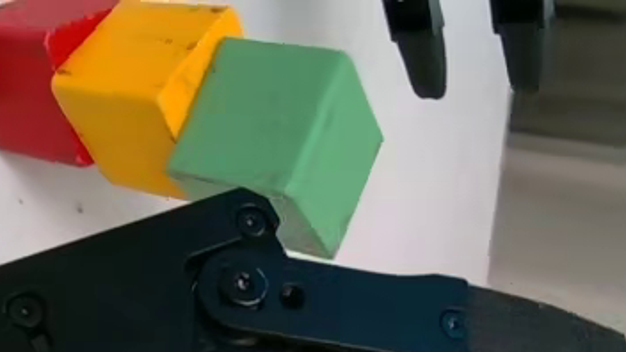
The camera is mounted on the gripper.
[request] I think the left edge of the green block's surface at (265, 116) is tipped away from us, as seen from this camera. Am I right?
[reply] yep
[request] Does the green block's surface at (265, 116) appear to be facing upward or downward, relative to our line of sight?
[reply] upward
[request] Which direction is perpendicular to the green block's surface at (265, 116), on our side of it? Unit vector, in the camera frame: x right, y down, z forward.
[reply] (-0.33, -0.48, -0.81)
